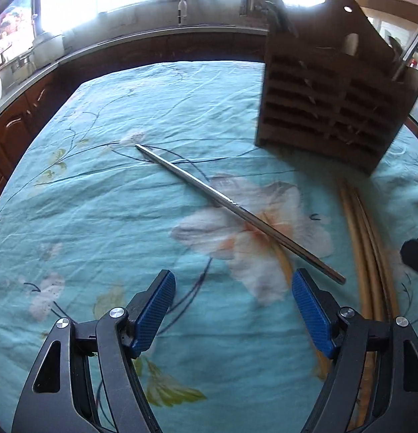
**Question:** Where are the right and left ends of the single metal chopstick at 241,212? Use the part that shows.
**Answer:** 345,282 and 135,144

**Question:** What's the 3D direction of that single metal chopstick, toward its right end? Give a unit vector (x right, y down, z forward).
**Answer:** [0.76, 0.53, -0.38]

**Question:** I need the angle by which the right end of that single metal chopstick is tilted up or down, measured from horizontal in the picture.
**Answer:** Down by 33 degrees.

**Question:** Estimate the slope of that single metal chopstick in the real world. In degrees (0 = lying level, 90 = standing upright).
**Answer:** 1 degree.

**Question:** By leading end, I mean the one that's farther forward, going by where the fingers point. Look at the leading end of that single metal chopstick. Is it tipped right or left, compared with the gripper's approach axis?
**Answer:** Left.

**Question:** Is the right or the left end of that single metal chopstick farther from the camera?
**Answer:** Left.

